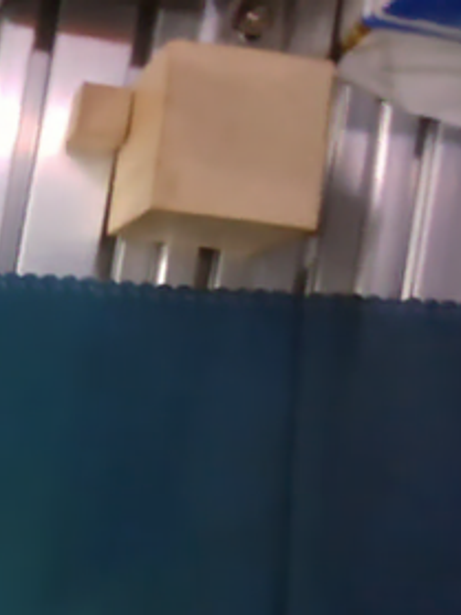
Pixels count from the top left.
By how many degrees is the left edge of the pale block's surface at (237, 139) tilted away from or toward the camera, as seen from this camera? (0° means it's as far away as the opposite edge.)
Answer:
17° toward
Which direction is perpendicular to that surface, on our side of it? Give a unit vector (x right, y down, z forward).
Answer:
[0.28, -0.01, -0.96]
